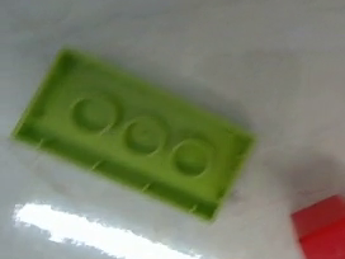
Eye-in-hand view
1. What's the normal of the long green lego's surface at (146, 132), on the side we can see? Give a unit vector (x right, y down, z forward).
(-0.12, 0.10, -0.99)
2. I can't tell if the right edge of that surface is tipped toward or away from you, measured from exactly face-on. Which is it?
Toward.
